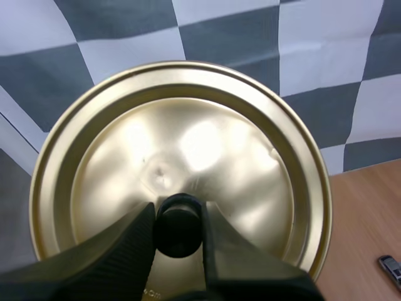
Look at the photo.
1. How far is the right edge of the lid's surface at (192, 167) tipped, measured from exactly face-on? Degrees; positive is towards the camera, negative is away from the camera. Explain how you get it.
Normal (right, down, forward): (-0.04, -0.06, -1.00)
Result: 4
